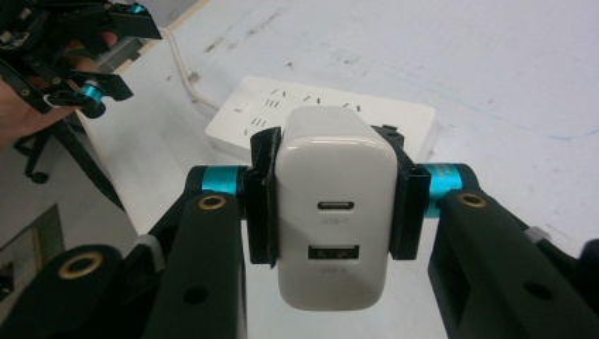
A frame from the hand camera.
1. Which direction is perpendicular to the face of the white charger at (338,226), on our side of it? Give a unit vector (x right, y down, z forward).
x=0.02, y=0.32, z=-0.95
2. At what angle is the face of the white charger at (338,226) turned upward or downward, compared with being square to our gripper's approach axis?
Down by 1 degree
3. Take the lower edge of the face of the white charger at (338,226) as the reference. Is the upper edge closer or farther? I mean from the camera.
Closer
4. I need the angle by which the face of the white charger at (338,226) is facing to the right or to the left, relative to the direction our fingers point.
Right by 1 degree
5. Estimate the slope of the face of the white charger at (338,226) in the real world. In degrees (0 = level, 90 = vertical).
55 degrees
